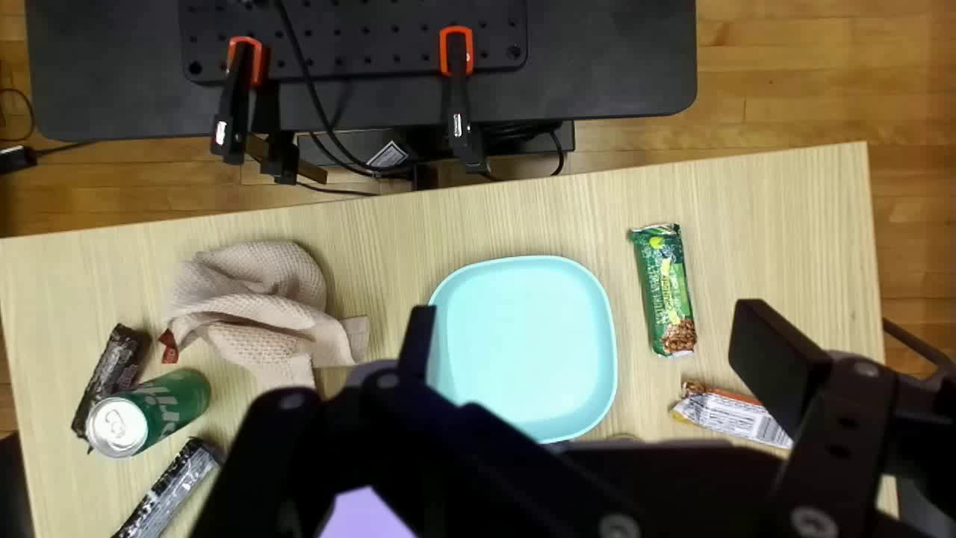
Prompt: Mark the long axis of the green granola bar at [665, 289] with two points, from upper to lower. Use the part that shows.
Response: [654, 225] and [676, 356]

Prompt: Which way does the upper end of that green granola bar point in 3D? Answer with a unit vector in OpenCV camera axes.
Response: (-0.18, -0.98, -0.05)

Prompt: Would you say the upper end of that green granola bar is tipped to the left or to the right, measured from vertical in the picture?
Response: left

